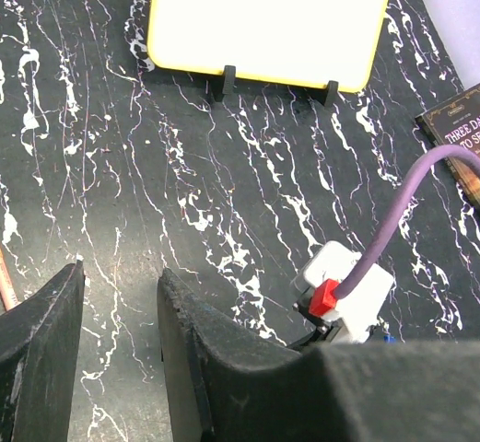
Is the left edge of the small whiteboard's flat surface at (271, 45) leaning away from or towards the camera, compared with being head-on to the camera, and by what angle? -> Towards by 36°
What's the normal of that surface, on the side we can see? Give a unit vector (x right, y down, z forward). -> [0.53, 0.22, -0.82]
